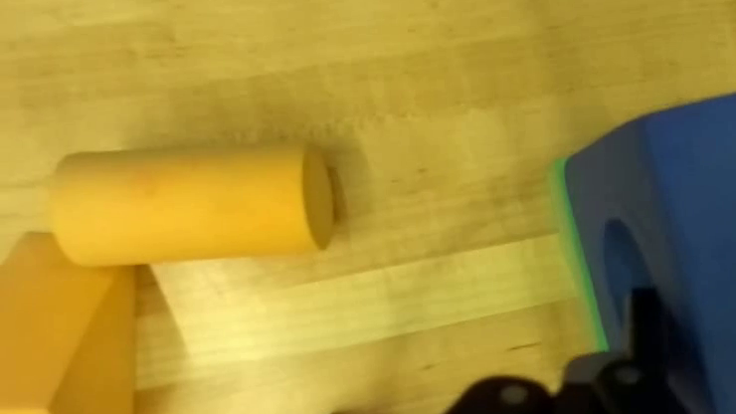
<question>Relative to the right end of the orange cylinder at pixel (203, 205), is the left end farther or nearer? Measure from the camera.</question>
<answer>Farther</answer>
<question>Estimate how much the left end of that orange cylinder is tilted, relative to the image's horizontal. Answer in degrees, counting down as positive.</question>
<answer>5</answer>
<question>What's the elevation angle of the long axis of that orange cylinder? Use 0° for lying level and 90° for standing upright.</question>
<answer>1°</answer>
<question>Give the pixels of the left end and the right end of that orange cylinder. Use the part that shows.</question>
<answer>(50, 218) and (332, 194)</answer>
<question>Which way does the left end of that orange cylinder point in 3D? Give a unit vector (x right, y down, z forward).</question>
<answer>(-0.97, 0.10, 0.20)</answer>
